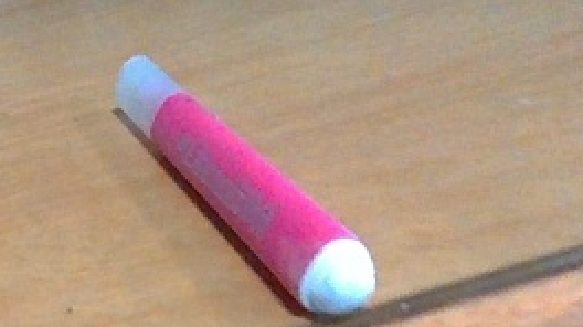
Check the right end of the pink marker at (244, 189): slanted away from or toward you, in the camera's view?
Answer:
Toward me.
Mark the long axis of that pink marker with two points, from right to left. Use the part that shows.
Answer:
(364, 307) and (120, 69)
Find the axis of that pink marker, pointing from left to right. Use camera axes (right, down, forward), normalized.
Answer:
(0.44, 0.37, -0.82)
